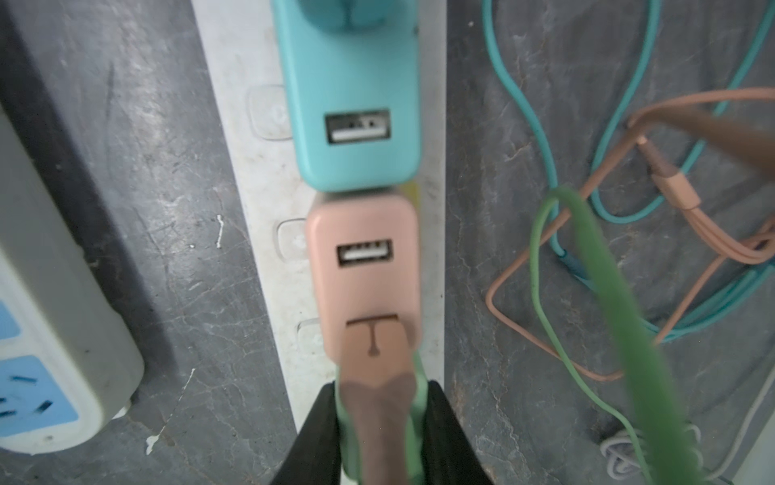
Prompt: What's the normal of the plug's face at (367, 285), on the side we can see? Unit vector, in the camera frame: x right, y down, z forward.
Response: x=0.13, y=0.31, z=-0.94

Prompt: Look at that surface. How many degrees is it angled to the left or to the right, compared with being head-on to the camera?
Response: right by 4 degrees

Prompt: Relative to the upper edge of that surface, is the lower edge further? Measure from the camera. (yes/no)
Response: yes

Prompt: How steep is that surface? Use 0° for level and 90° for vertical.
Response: 3 degrees

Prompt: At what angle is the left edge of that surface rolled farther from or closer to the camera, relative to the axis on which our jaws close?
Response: closer by 5 degrees

